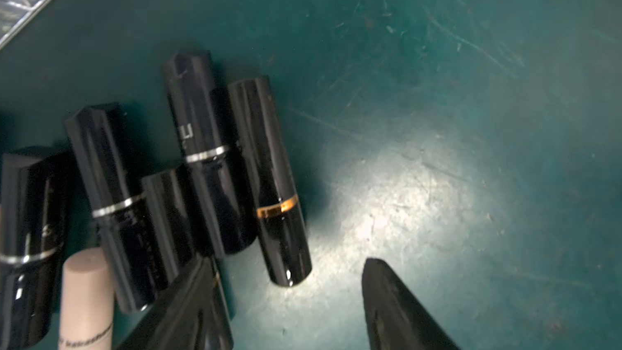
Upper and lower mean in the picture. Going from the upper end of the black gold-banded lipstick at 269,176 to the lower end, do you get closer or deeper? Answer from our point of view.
Deeper

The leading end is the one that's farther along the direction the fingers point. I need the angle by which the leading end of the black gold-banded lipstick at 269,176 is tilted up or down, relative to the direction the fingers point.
66° up

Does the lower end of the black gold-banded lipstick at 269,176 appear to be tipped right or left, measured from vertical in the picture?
Right

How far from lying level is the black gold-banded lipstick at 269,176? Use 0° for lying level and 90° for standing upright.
2°

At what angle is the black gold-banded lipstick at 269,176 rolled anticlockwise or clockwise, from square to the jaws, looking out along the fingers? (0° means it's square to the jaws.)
14° anticlockwise

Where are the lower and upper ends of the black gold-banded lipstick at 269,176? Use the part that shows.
294,285 and 246,79

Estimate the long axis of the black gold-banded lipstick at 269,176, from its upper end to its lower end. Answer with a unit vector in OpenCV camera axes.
x=0.22, y=0.94, z=0.25

